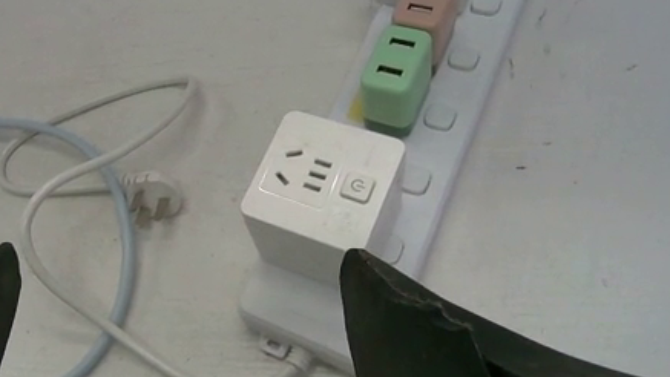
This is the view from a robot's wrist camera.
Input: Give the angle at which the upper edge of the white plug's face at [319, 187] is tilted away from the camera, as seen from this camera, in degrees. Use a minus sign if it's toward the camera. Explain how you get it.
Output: Normal (right, down, forward): (-0.05, -0.44, -0.90)
Result: 26
